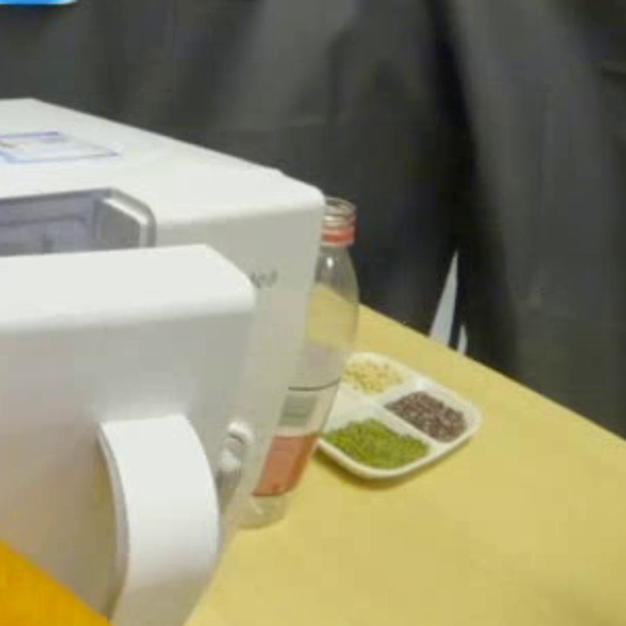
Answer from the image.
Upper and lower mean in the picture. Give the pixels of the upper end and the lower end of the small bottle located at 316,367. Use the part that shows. 347,200 and 262,529
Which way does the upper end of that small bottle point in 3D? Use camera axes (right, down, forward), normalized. (0.15, -0.91, -0.40)
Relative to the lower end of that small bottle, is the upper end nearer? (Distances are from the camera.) yep
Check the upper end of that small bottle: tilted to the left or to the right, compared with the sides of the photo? right
